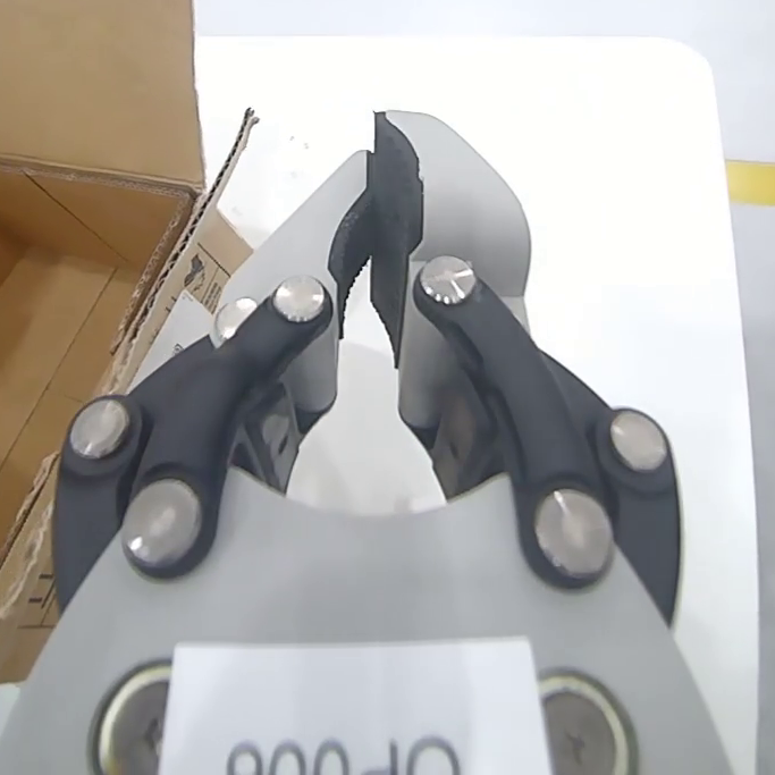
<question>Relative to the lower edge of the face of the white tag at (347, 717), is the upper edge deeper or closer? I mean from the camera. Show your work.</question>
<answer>Normal (right, down, forward): [0.03, -0.61, -0.79]
Result: Deeper</answer>
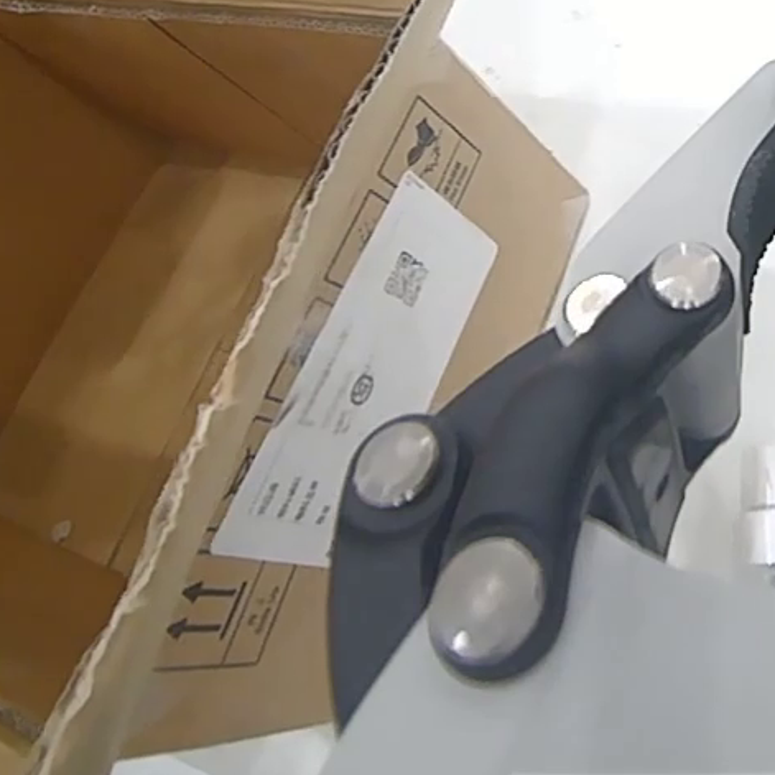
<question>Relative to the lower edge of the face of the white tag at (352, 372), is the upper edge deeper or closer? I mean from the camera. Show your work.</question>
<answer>Normal (right, down, forward): [0.76, 0.30, -0.57]
Result: Closer</answer>
